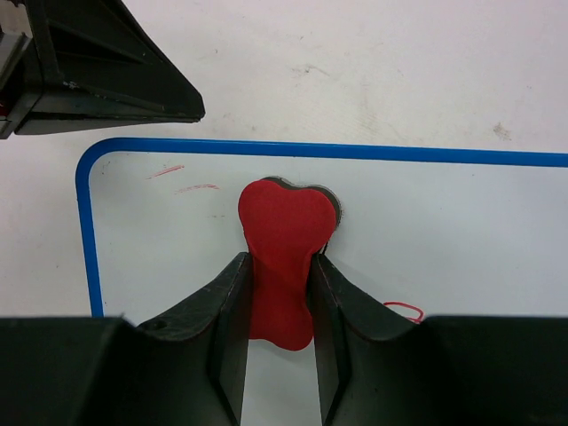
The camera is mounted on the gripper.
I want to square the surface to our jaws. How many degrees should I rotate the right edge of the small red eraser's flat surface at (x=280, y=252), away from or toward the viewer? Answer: Turn it 11 degrees away from the viewer
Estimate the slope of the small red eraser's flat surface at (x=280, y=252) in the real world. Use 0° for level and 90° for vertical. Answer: 34 degrees
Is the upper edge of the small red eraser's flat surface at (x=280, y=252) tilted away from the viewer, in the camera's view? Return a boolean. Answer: False
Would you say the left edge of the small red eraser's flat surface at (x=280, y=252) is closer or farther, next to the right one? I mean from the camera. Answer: Farther
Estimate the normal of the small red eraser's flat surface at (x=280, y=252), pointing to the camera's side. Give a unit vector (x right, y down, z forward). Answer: (-0.18, 0.20, -0.96)
